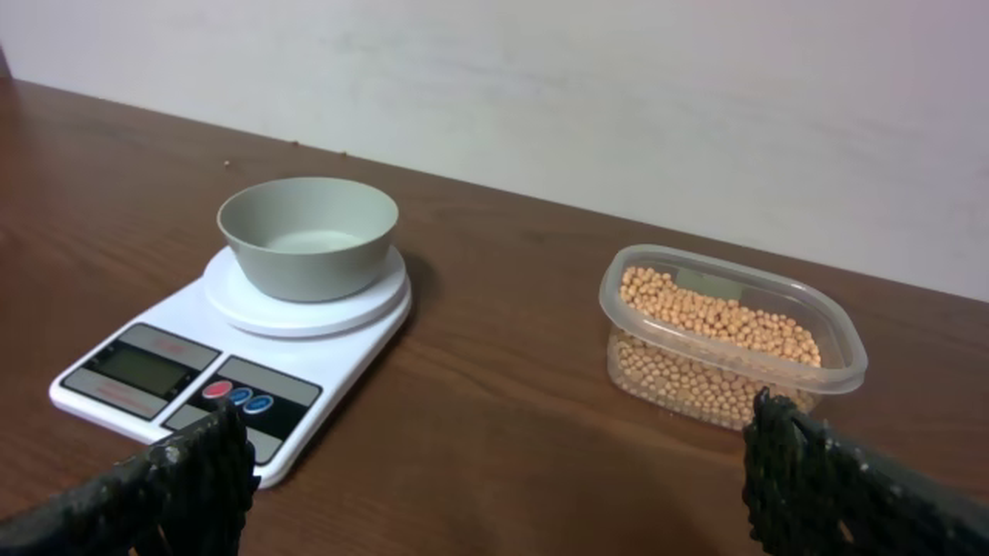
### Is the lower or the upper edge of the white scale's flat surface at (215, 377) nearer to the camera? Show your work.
Normal (right, down, forward): (0.07, -0.79, -0.61)
Result: lower

